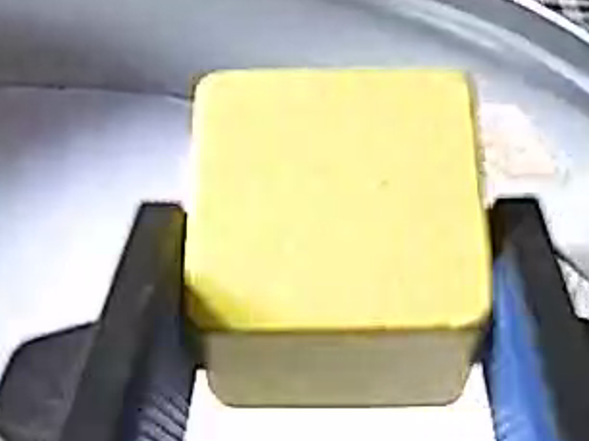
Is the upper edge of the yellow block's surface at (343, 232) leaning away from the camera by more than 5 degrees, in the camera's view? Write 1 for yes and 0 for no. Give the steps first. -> Normal (right, down, forward): x=-0.04, y=-0.48, z=-0.88
Result: 1
